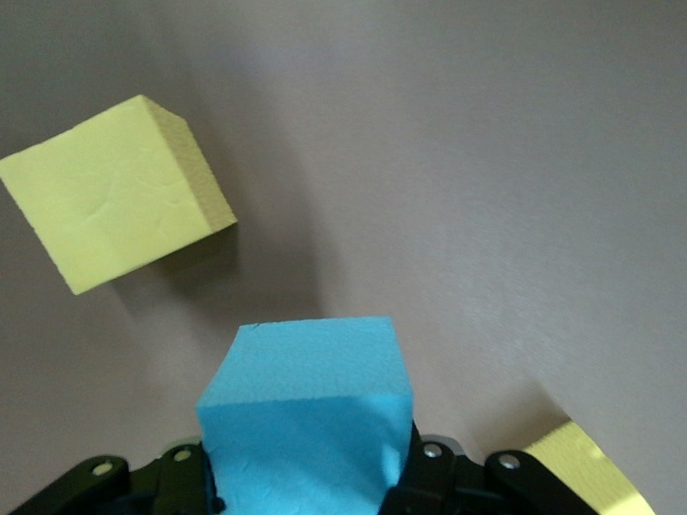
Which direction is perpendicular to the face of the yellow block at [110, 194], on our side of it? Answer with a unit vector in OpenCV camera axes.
x=0.07, y=0.15, z=-0.99
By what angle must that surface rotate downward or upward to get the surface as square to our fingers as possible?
turn it 2° upward
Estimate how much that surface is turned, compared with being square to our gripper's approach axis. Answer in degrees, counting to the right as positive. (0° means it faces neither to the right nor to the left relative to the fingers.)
4
